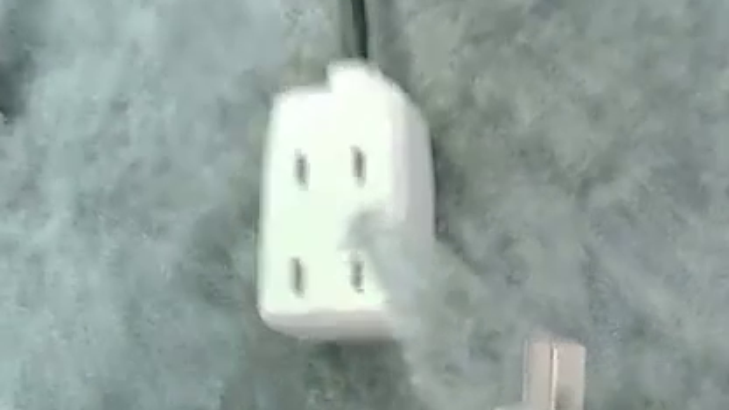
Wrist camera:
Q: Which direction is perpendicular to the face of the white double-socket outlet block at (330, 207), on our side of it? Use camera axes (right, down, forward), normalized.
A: [-0.42, -0.34, -0.84]
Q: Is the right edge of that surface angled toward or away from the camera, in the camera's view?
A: toward
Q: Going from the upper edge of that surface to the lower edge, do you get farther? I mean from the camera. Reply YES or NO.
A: NO
